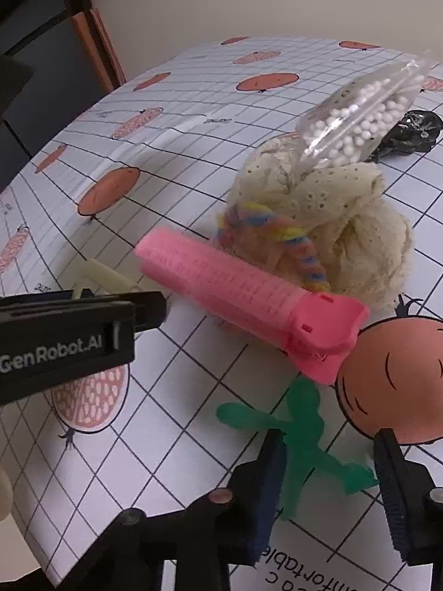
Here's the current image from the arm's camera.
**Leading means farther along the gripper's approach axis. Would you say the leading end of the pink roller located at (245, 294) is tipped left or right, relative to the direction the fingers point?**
left

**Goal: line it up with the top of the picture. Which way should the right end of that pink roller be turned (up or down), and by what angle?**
turn it up by 28 deg

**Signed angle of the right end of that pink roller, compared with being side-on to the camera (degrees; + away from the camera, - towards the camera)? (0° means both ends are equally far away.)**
-32

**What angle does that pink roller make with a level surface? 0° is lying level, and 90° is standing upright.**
2 deg

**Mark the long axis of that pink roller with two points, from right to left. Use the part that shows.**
(350, 351) and (140, 239)

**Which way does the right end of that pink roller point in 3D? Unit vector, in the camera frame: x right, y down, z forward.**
(0.75, 0.42, -0.51)

